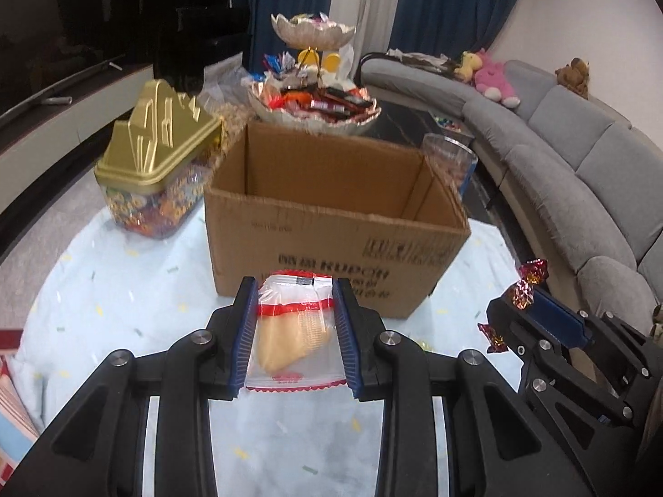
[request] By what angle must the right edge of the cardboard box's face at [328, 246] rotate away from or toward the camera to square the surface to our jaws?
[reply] turn it away from the camera by 7°
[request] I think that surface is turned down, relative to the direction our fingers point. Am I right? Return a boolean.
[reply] true
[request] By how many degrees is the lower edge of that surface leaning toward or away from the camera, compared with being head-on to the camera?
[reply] away from the camera by 47°
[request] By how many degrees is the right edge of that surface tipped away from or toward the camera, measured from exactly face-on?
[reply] toward the camera by 2°
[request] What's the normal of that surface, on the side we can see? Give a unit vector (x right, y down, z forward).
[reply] (-0.02, 0.73, -0.68)
